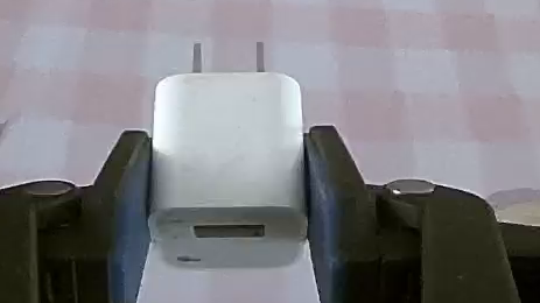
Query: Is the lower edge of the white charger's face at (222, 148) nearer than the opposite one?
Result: Yes
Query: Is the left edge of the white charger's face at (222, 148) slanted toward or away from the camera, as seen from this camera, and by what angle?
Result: 4° away
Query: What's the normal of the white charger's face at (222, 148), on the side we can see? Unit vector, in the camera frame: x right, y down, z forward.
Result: (-0.02, -0.55, -0.84)
